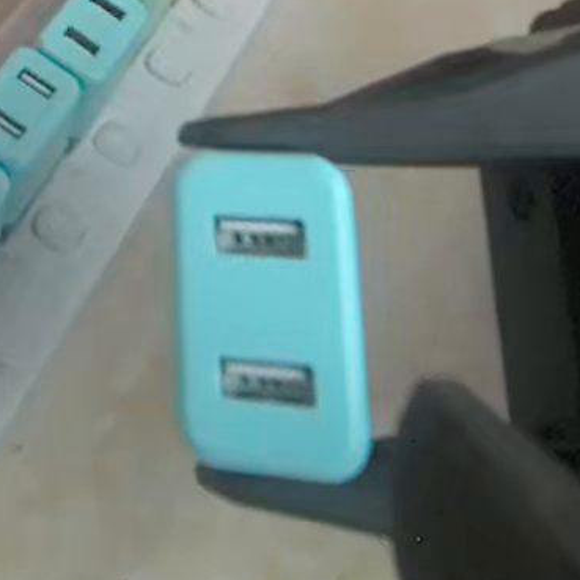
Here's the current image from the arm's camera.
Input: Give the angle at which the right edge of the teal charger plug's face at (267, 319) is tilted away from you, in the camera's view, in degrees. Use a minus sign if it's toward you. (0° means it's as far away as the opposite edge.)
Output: -3
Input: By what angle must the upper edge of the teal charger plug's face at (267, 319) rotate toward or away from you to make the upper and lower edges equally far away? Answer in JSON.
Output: {"turn": "away", "degrees": 2}
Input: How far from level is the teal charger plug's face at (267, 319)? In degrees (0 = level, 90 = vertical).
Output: 39 deg
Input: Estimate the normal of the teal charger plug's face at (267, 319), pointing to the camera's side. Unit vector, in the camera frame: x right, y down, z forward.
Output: x=-0.04, y=0.02, z=-1.00
